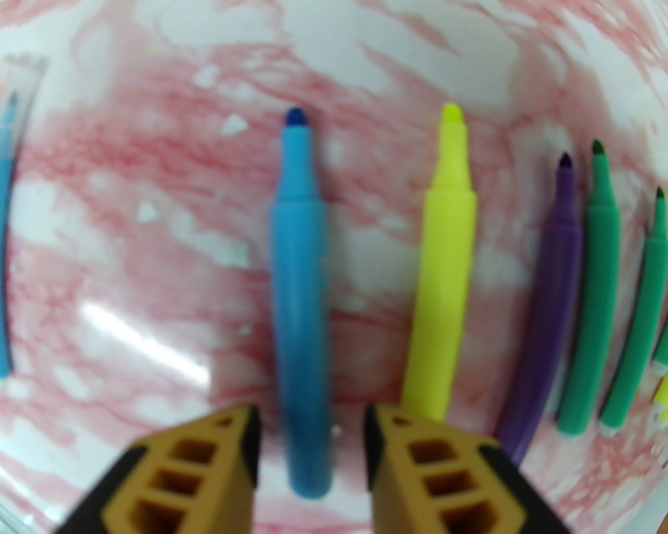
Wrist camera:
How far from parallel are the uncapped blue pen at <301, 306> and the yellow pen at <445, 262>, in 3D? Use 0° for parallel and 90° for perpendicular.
7 deg
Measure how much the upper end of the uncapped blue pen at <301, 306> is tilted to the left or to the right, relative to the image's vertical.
to the left by 2 deg
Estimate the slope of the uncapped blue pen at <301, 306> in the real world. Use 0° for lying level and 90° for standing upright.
4 deg
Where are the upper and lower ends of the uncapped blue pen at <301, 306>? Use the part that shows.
<295, 108> and <310, 499>
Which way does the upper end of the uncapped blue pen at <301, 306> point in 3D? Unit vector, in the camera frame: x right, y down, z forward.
x=-0.03, y=-1.00, z=-0.07
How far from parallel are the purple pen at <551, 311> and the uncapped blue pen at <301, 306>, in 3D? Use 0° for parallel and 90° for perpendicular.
10 deg
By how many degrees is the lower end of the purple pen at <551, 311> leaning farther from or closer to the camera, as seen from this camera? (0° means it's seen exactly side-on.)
farther from the camera by 7 deg
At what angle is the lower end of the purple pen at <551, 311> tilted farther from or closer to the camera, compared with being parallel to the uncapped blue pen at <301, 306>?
closer to the camera by 5 deg
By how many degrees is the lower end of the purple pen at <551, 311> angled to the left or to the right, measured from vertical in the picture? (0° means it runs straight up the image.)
to the left by 12 deg
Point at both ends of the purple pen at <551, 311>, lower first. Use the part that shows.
<500, 462> and <567, 153>
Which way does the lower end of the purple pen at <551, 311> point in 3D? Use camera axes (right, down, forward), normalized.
x=-0.15, y=0.98, z=0.09
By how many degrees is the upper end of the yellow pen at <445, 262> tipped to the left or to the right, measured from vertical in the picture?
to the right by 6 deg
